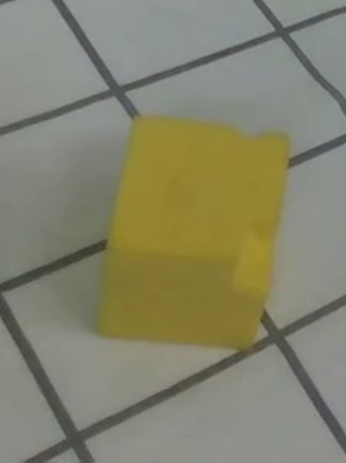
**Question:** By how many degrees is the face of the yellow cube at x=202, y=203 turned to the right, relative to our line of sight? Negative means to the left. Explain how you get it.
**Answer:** Normal (right, down, forward): [0.08, -0.53, -0.84]
Result: 7

